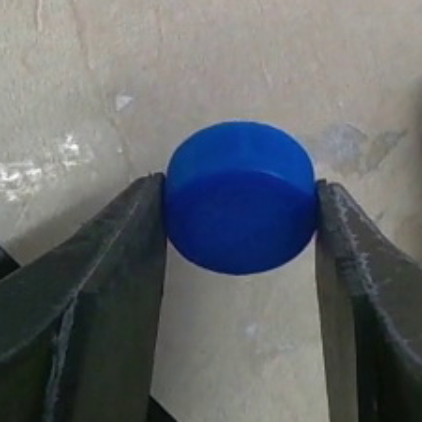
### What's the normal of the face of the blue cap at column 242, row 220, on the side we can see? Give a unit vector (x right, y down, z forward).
[-0.05, 0.66, -0.75]

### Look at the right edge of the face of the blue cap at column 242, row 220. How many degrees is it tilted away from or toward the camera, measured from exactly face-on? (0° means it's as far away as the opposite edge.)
Toward the camera by 1 degree.

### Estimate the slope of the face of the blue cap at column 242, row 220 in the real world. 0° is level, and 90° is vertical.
56 degrees.

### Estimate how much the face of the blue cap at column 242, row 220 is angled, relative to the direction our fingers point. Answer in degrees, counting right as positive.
1

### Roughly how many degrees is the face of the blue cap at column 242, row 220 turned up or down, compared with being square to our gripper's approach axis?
Up by 17 degrees.

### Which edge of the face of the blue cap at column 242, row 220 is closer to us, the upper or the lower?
The upper edge.

